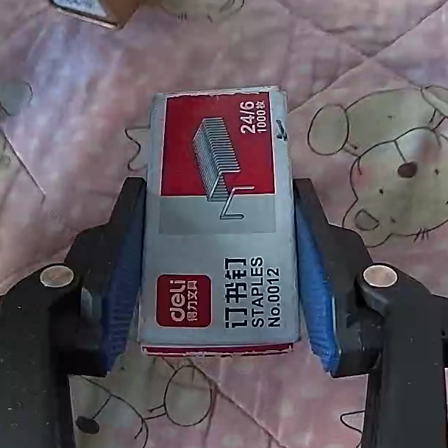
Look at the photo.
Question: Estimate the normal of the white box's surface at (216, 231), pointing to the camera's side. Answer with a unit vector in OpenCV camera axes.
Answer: x=-0.09, y=-0.27, z=-0.96

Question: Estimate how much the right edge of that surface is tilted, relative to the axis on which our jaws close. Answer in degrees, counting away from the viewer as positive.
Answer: -6

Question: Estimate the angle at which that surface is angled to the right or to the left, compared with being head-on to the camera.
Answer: 6 degrees left

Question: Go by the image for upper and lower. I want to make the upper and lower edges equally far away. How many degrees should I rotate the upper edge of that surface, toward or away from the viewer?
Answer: turn it 15 degrees toward the viewer

